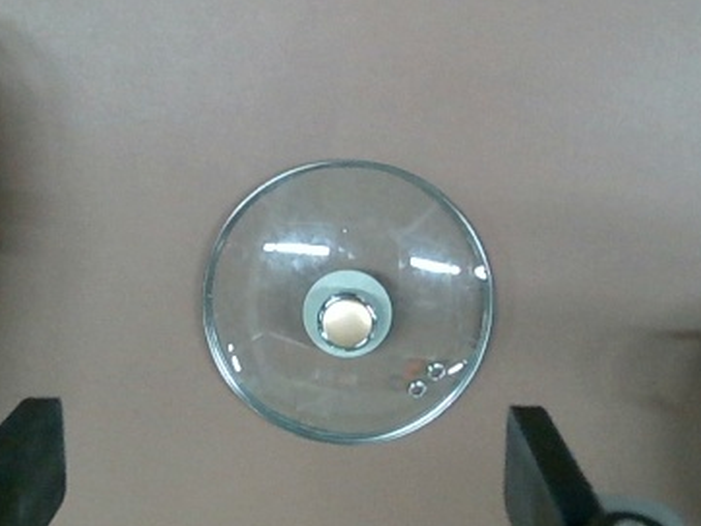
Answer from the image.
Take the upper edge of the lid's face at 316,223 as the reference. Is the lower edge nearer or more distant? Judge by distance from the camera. More distant.
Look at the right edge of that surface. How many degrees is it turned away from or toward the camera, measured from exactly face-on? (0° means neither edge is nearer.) 3° toward.
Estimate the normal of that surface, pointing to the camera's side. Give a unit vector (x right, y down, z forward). x=-0.01, y=0.19, z=-0.98
